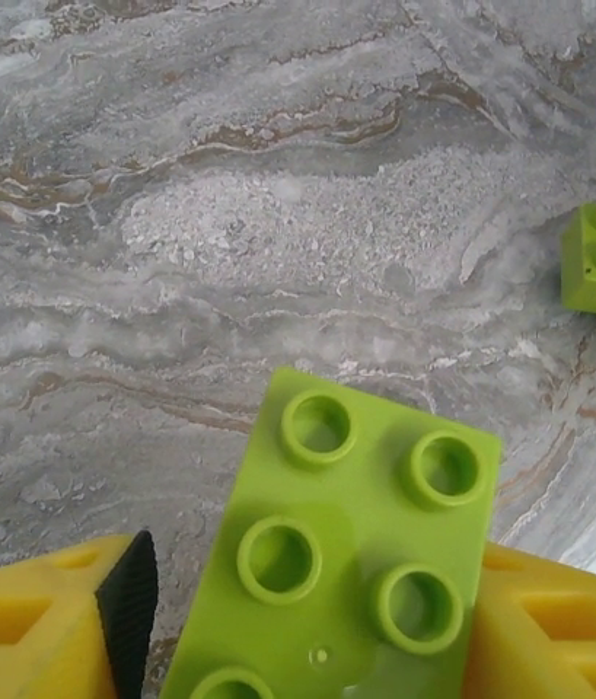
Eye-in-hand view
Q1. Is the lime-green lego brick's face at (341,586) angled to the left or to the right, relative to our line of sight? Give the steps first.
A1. Normal (right, down, forward): (0.07, -0.34, -0.94)
Result: Right.

